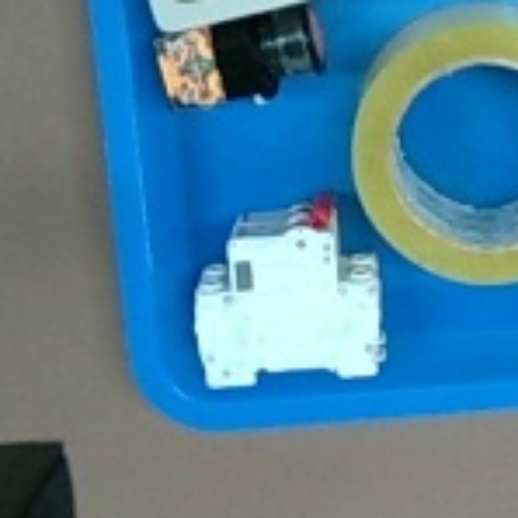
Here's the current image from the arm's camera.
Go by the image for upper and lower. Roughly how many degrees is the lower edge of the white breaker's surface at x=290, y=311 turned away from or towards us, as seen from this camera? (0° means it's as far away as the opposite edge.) Away from us by 20 deg.
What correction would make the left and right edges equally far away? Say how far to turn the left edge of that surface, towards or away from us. Turn it towards us by 2 deg.
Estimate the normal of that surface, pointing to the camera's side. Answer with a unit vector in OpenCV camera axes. (-0.05, 0.31, -0.95)
